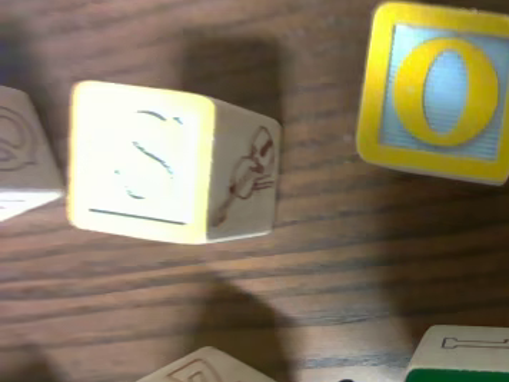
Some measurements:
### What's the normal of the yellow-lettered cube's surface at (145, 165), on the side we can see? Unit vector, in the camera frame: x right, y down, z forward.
[-0.46, -0.01, -0.89]

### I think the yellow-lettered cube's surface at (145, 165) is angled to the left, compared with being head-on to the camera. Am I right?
Yes.

